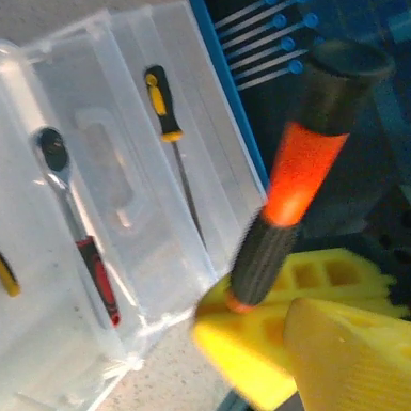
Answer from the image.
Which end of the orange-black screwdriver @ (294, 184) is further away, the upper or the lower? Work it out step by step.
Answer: Ends: lower (237, 312); upper (356, 42)
Axis, upper to lower (right, down, forward): (-0.17, 0.67, 0.72)
Result: the lower end
